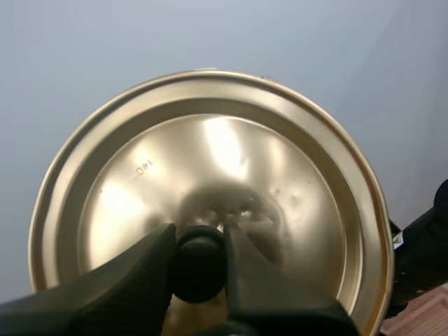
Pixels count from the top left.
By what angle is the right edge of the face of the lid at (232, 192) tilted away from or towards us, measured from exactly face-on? 2° towards
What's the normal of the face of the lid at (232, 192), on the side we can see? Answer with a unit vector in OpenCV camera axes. (-0.07, -0.01, -1.00)
